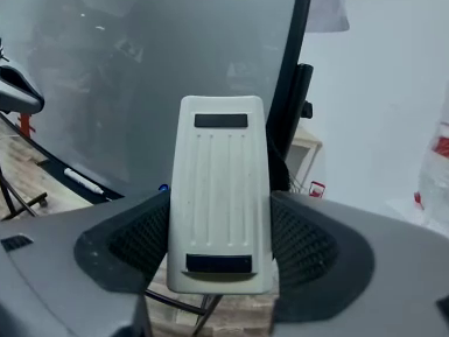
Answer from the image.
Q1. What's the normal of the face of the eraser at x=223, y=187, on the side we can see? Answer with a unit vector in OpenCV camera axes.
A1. (0.01, -0.14, -0.99)

